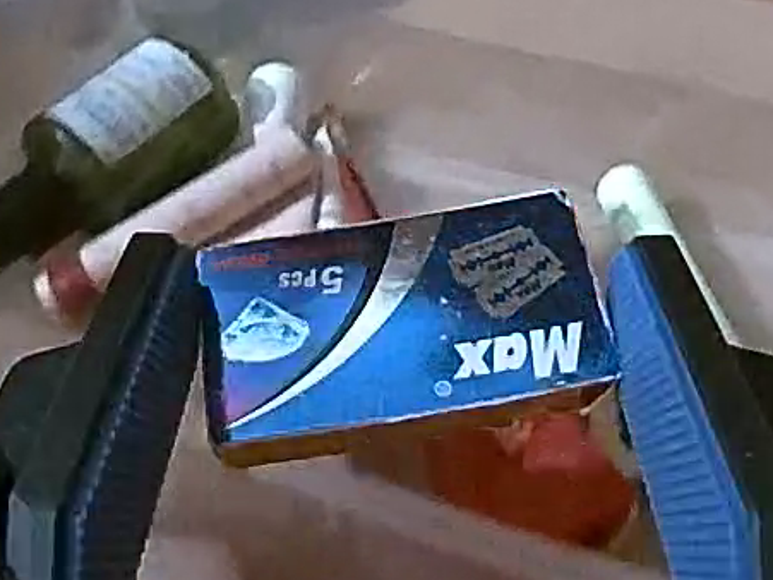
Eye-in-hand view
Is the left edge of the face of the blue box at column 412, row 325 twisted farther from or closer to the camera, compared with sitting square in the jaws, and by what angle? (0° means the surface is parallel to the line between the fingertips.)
farther from the camera by 1°
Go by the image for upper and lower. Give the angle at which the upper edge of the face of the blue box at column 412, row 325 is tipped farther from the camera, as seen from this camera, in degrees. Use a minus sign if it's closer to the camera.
26
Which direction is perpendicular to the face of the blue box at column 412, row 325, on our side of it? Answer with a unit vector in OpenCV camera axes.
[-0.01, -0.47, -0.88]
